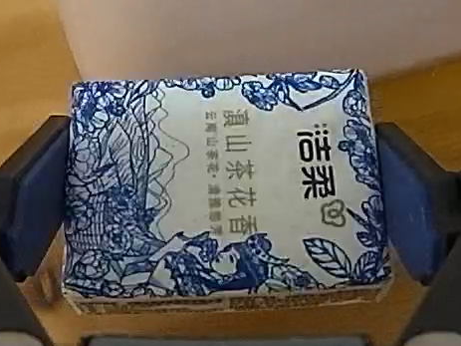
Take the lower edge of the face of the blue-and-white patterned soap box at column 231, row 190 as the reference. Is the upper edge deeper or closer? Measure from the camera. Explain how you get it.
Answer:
Normal (right, down, forward): [-0.01, -0.32, -0.95]
Result: Deeper
